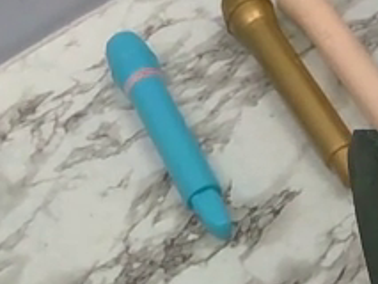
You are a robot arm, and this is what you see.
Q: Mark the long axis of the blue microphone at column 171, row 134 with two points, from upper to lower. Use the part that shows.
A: column 116, row 33 and column 227, row 238
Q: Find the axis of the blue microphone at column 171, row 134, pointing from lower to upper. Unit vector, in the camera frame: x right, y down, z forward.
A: [-0.40, -0.71, 0.58]
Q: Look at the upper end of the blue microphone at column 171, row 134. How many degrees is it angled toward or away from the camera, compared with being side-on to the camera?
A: 38 deg away
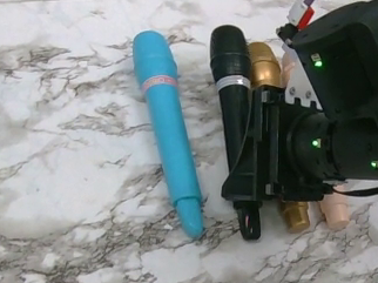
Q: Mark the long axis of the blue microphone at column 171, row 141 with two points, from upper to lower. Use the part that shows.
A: column 144, row 31 and column 195, row 237
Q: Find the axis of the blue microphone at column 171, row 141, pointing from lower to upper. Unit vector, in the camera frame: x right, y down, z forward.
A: [-0.19, -0.85, 0.50]
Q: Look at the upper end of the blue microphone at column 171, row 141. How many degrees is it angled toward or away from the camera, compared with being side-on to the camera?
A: 31 deg away
